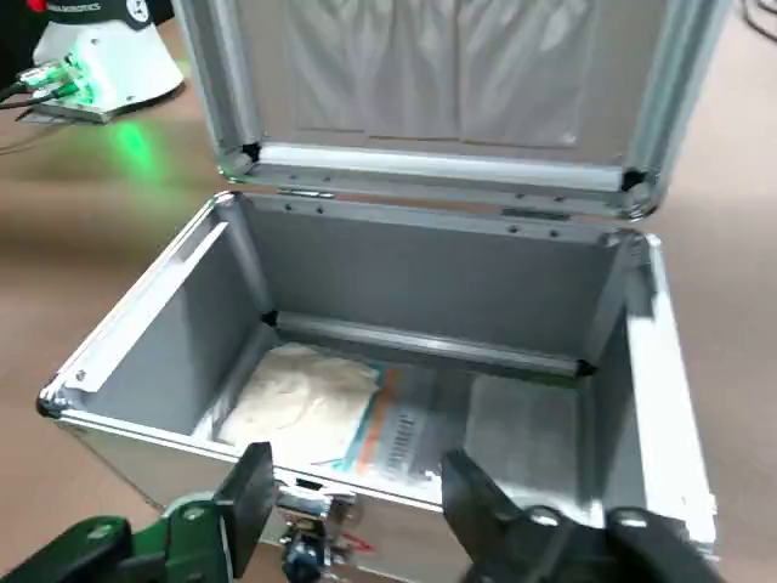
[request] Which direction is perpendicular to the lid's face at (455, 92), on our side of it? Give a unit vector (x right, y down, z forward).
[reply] (-0.27, 0.65, -0.71)
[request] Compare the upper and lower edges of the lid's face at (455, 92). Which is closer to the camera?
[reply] The upper edge.
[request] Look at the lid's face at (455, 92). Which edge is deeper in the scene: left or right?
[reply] The left edge.
